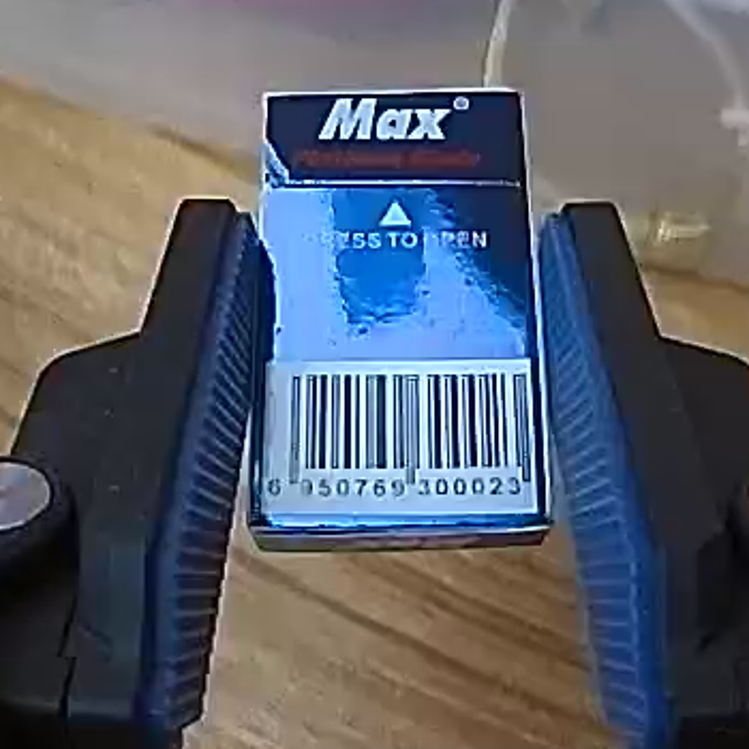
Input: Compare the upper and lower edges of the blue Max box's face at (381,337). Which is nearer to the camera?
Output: lower
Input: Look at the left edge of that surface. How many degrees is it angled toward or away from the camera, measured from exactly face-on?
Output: 1° toward
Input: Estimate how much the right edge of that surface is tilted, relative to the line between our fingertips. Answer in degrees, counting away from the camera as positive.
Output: 1
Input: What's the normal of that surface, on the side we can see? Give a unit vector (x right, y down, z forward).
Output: [0.02, -0.25, -0.97]
